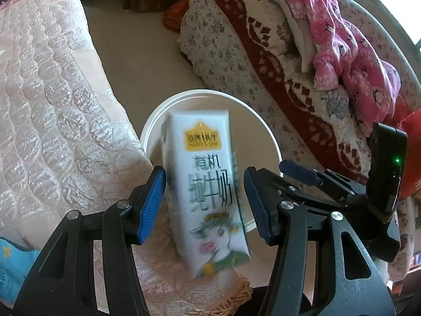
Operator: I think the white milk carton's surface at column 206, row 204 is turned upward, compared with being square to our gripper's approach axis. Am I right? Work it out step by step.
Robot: Normal (right, down, forward): (0.23, -0.11, -0.97)
Fingers: (-0.04, -0.42, 0.91)
Result: Yes.
